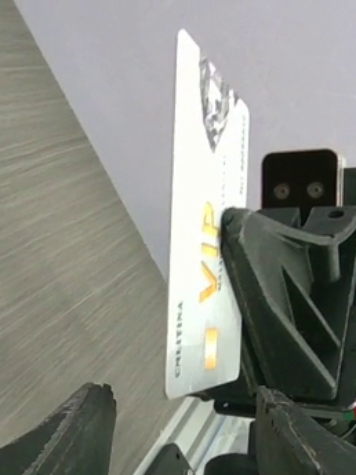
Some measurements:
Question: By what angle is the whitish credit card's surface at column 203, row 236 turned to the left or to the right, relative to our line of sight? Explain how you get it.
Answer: Normal (right, down, forward): (0.90, -0.01, -0.44)
Result: To the right by 66 deg

